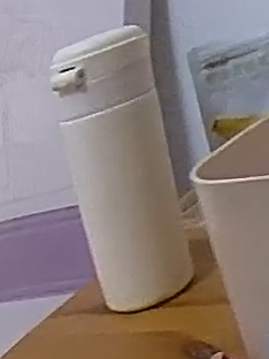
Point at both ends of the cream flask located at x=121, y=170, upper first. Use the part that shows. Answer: x=101, y=32 and x=151, y=307
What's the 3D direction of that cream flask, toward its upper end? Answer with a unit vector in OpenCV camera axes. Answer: x=-0.24, y=-0.94, z=-0.22
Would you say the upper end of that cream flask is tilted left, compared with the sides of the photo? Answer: Yep.
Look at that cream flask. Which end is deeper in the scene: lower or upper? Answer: Lower.
